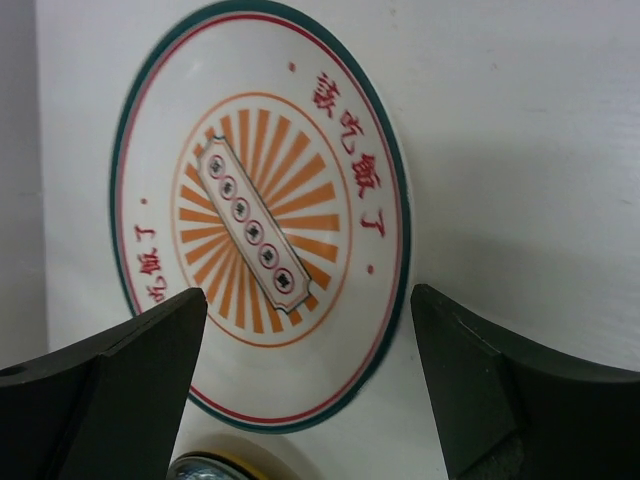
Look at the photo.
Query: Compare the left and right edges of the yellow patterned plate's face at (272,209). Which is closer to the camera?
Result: Right.
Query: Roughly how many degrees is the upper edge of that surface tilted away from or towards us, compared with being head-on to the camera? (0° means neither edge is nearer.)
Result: Towards by 3 deg.
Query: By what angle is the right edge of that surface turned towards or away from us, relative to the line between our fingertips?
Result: Towards by 32 deg.
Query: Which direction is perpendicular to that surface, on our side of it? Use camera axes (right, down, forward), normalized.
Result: [-0.54, 0.10, -0.84]
